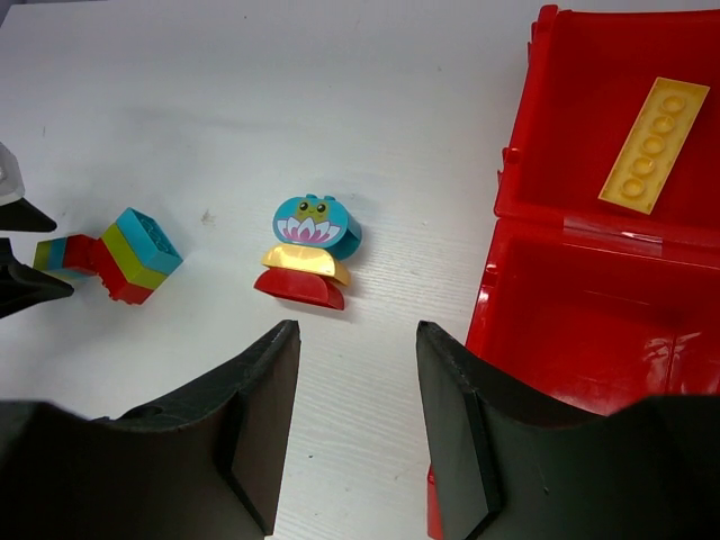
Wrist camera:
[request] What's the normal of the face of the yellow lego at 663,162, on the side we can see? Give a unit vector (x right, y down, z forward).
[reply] x=-0.34, y=-0.29, z=-0.90
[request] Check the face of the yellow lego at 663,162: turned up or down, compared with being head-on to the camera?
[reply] up
